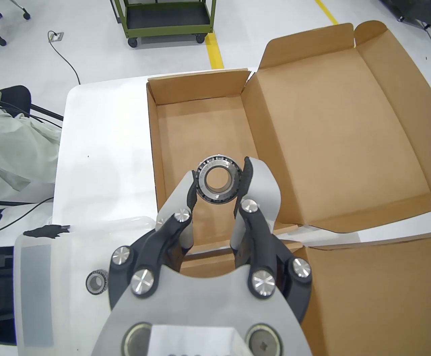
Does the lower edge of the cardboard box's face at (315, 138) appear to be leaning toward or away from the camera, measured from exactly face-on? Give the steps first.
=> Normal (right, down, forward): (-0.25, -0.16, -0.95)
Result: toward
